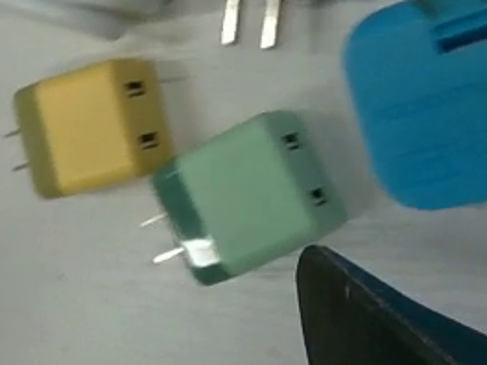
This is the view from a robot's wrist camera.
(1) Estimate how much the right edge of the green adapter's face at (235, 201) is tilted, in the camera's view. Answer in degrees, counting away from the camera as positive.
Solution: -23
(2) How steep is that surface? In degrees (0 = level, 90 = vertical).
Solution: 3°
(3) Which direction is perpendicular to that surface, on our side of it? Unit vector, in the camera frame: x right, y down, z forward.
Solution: x=-0.38, y=0.17, z=-0.91
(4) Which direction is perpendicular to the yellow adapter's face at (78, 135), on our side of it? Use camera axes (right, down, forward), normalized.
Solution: x=-0.35, y=0.15, z=-0.92
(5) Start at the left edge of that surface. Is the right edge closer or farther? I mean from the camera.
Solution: closer
